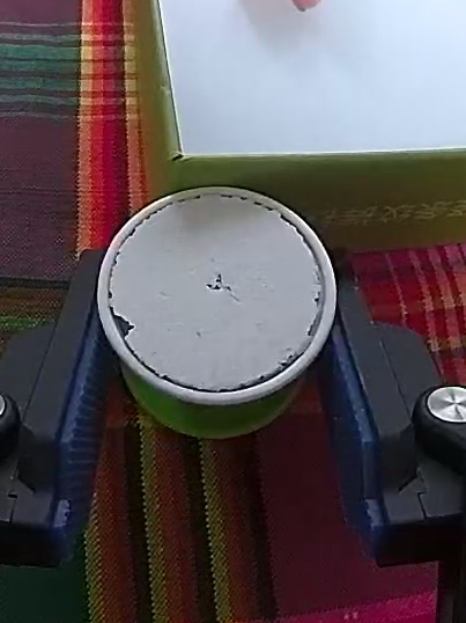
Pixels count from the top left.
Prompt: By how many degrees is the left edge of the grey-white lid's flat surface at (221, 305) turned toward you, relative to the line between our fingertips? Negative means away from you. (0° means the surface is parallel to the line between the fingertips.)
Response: 0

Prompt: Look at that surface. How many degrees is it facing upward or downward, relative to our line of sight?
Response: Upward by 22 deg.

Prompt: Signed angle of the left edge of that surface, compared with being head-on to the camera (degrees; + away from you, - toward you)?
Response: -2

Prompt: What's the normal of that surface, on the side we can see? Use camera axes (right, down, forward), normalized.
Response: (0.04, -0.36, -0.93)

